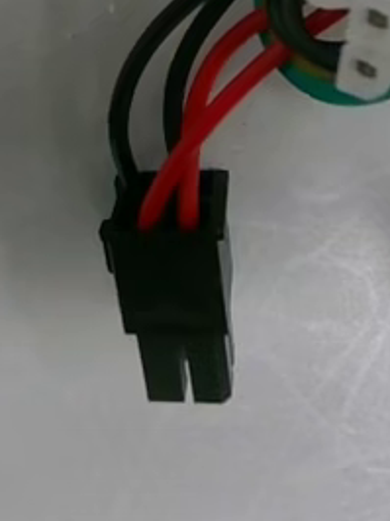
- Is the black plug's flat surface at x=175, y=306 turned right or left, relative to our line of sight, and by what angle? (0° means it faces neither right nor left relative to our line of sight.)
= left by 6°
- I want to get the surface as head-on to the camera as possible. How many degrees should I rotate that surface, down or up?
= turn it up by 45°
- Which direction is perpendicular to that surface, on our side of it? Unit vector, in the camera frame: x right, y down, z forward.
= x=-0.06, y=0.66, z=-0.75
